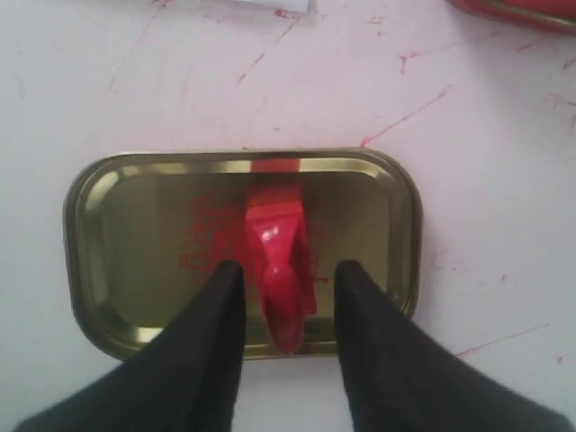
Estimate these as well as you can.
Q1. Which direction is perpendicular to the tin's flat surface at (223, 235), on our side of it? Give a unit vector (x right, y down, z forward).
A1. (0.04, 0.24, -0.97)

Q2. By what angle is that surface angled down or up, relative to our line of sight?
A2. Down by 16 degrees.

